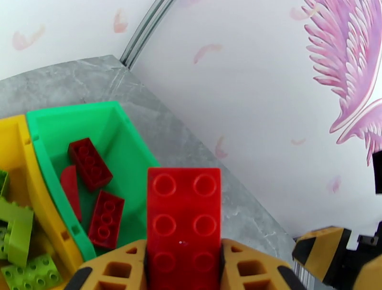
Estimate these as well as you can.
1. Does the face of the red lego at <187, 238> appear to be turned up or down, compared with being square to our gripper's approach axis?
Up.
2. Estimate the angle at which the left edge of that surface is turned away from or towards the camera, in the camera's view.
0°.
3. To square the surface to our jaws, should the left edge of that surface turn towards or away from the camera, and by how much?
Turn it 2° towards the camera.
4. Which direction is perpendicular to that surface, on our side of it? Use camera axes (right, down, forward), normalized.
[0.01, -0.23, -0.97]
